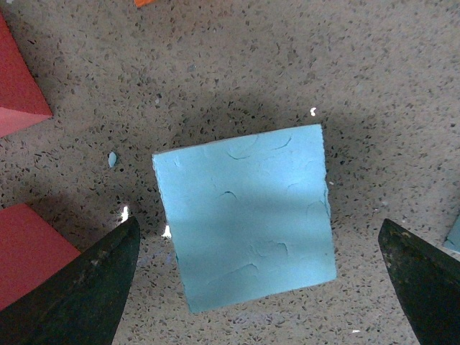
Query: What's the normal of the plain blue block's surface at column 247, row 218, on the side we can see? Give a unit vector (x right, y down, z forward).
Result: [0.14, 0.09, -0.99]
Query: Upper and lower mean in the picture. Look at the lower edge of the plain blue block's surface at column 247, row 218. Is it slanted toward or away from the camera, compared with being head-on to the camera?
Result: away from the camera
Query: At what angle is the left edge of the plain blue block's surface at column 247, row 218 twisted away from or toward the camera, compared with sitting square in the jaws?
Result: 7 degrees toward the camera
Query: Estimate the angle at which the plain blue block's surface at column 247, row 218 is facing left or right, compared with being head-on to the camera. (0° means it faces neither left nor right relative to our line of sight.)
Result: 12 degrees right
